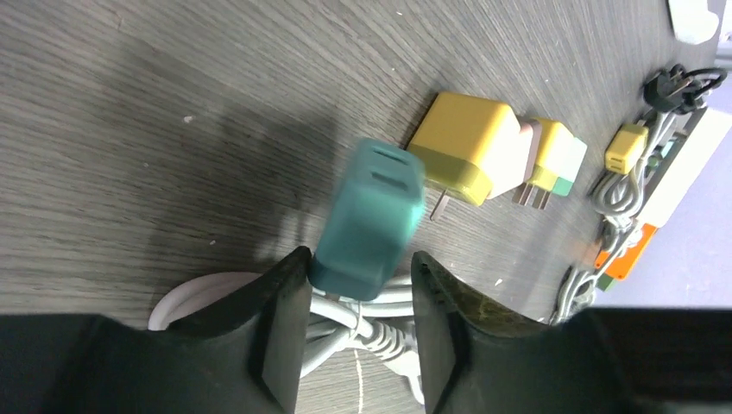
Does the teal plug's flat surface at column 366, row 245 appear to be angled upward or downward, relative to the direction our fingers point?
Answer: upward
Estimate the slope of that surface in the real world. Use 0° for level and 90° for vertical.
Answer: 41 degrees
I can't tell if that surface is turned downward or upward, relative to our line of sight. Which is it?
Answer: downward
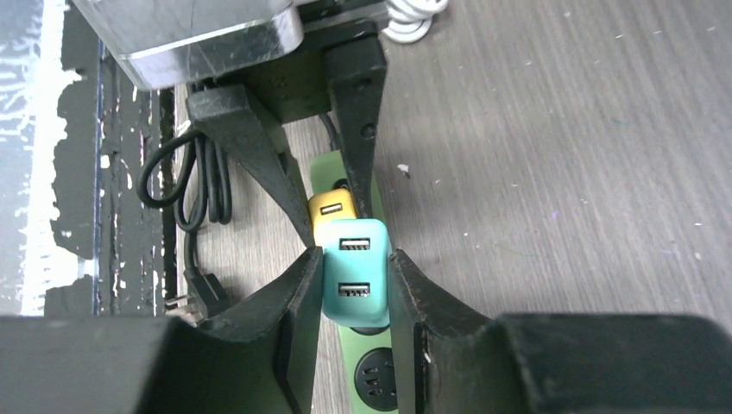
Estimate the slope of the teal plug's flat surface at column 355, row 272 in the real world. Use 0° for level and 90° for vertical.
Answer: 3 degrees
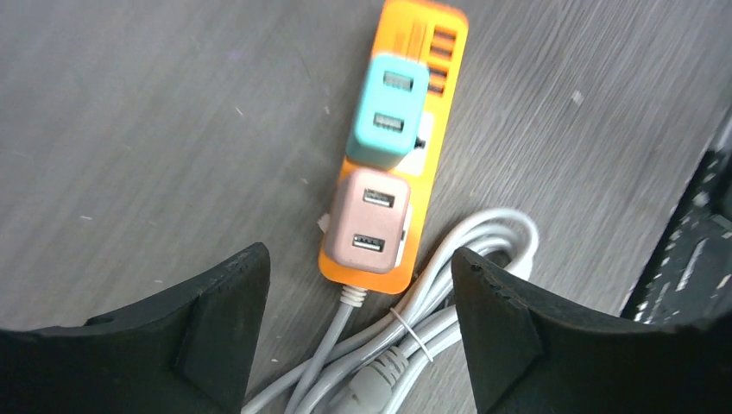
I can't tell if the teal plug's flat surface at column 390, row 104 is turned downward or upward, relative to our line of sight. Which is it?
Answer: upward
